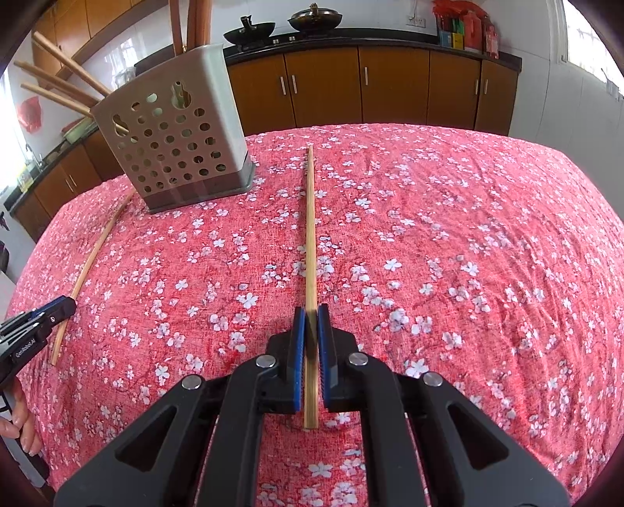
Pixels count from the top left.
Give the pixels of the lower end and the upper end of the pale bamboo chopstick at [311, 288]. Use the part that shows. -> [312, 428] and [310, 145]
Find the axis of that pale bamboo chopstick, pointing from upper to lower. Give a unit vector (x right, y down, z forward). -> (0.01, 0.76, -0.65)
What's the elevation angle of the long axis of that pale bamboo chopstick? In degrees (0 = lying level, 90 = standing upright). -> 0°
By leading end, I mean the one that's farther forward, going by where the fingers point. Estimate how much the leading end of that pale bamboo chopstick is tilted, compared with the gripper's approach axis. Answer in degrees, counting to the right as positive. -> -1
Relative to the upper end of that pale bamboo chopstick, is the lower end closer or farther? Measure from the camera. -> closer
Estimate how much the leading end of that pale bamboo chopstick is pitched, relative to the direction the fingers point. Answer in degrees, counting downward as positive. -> -35
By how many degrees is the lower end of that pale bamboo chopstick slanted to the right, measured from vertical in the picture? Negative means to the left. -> 0
